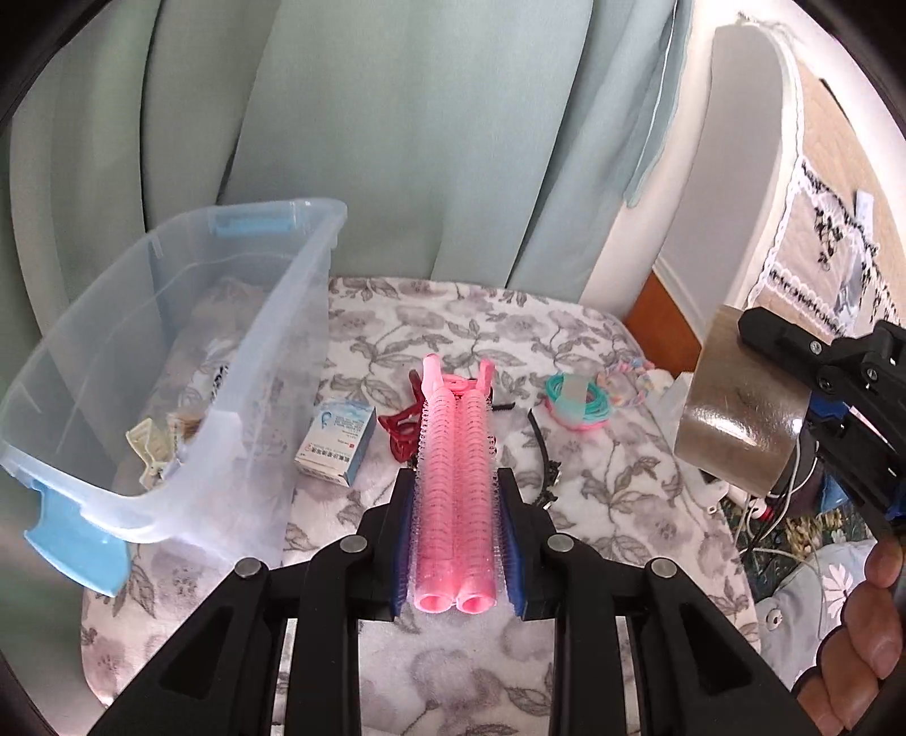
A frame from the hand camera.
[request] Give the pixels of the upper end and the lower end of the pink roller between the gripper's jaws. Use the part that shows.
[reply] <442, 355> and <434, 612>
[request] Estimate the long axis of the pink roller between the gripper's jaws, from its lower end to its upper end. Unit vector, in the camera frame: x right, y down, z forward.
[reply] [0.00, -0.62, 0.78]
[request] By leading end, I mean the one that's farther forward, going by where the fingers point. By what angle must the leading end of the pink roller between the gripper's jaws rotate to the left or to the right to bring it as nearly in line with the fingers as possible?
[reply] Turn it to the left by 1°.
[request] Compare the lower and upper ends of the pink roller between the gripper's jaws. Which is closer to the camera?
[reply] The lower end.
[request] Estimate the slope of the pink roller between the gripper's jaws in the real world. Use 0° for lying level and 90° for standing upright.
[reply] 5°.
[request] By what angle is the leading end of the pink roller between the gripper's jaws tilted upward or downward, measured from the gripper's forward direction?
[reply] Upward by 27°.
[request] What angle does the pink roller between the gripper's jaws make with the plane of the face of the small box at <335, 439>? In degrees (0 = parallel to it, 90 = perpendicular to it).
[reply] 4°.
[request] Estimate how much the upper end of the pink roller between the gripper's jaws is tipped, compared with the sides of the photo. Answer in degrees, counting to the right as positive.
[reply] 2
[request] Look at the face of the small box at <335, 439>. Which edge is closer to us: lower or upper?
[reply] The lower edge.
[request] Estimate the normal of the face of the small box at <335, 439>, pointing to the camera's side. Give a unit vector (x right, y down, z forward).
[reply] [0.12, -0.73, -0.67]
